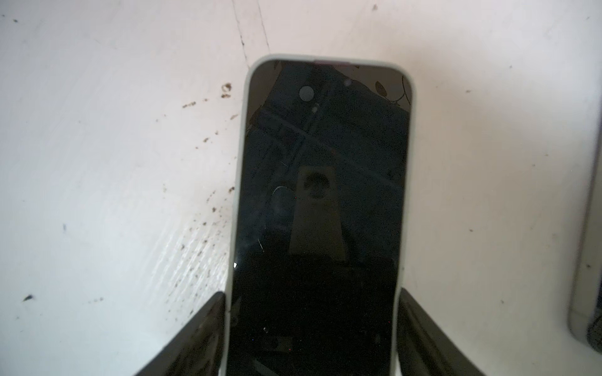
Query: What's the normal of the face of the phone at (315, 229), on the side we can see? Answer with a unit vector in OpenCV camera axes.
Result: (-0.04, 0.02, -1.00)
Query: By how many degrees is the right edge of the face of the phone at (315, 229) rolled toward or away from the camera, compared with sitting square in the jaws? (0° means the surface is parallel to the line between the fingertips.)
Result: Toward the camera by 1°.
